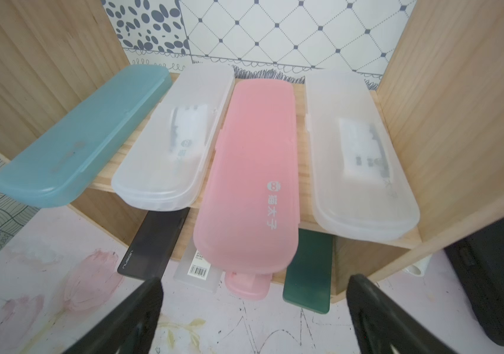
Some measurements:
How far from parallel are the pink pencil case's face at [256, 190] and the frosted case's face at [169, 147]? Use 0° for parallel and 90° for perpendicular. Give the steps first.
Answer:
Normal (right, down, forward): [-0.06, -0.64, -0.76]
Other normal: [-0.03, -0.60, -0.80]
Result: 4 deg
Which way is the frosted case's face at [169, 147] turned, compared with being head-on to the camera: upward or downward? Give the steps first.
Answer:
Normal (right, down, forward): [-0.03, -0.60, -0.80]
Result: Up
